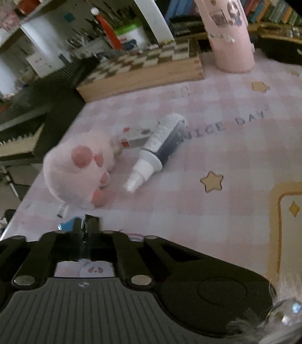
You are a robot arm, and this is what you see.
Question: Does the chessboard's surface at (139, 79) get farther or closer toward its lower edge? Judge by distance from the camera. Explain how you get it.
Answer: Normal (right, down, forward): [-0.30, 0.68, -0.67]
Result: Farther.

